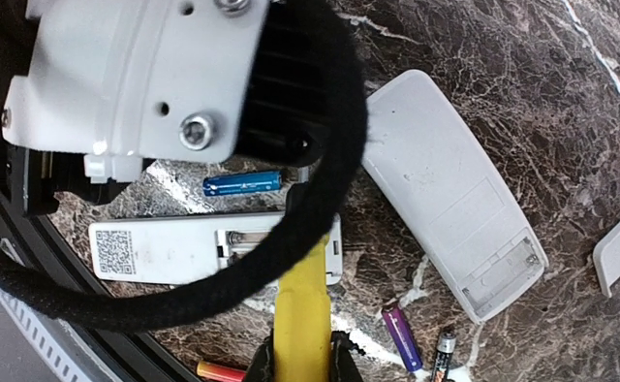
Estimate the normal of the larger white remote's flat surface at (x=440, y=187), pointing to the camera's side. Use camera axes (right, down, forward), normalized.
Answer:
[-0.11, 0.03, -0.99]
